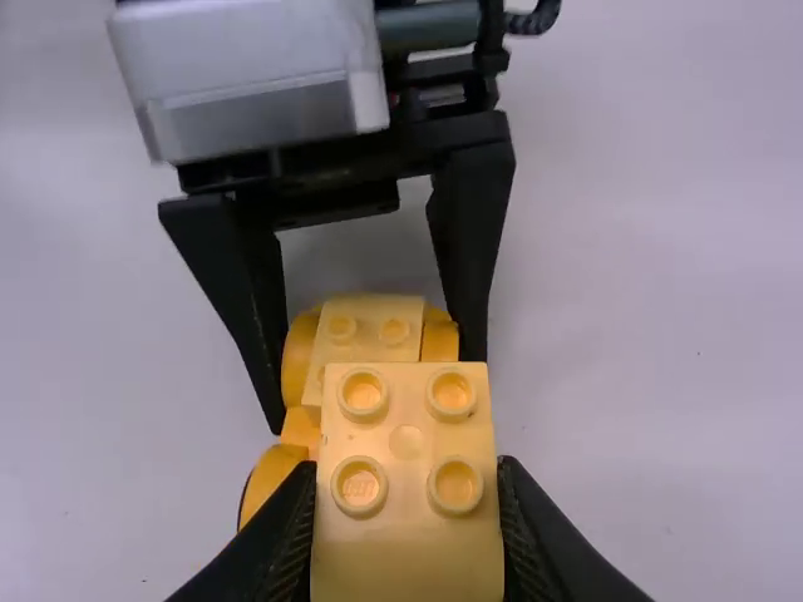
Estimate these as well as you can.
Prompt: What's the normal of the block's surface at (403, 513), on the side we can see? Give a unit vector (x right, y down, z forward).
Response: [0.00, -0.41, -0.91]

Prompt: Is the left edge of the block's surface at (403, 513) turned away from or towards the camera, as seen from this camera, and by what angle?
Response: 0 degrees

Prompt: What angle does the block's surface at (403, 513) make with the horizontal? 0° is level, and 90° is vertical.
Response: 9 degrees

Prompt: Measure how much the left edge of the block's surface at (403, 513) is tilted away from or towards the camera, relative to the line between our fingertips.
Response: towards by 1 degree

